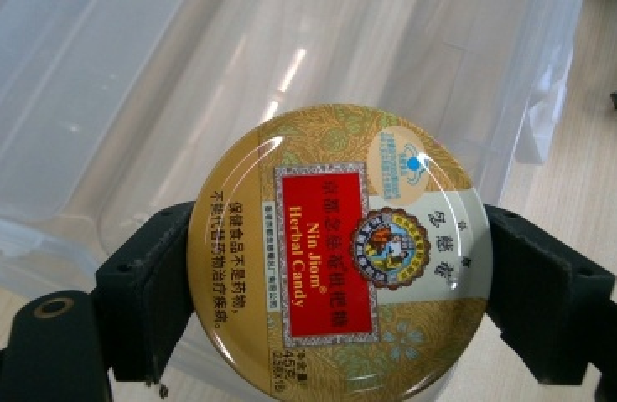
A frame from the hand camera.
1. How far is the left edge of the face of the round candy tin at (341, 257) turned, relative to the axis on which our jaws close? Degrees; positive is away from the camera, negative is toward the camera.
0
